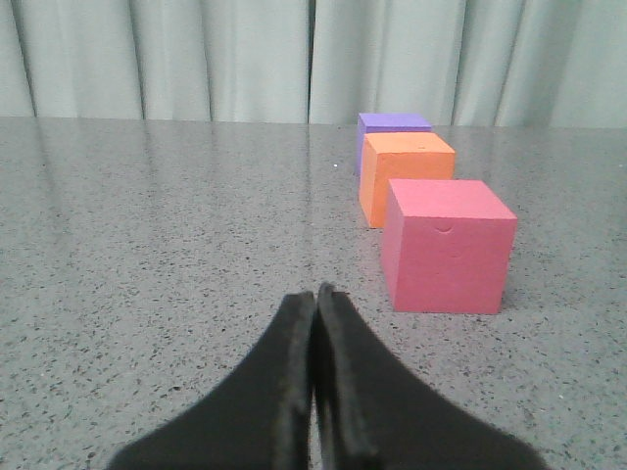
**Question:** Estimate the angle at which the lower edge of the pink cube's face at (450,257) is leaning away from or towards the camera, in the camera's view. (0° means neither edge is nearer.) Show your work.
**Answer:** Normal (right, down, forward): x=-0.03, y=0.44, z=-0.90
Result: away by 29 degrees

